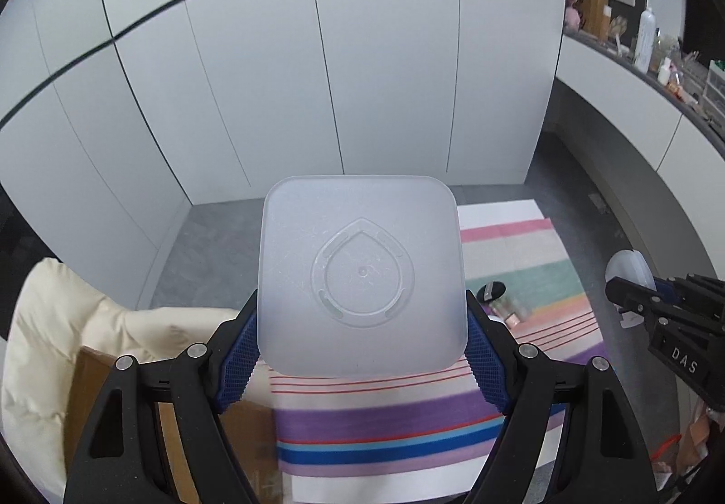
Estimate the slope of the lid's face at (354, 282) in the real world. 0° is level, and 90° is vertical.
24 degrees
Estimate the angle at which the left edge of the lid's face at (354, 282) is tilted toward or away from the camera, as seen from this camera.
0 degrees
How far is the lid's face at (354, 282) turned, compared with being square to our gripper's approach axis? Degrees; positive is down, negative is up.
-32
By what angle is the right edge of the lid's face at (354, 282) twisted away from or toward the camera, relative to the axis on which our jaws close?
0 degrees
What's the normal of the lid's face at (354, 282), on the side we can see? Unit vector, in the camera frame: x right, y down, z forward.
(0.03, -0.19, -0.98)
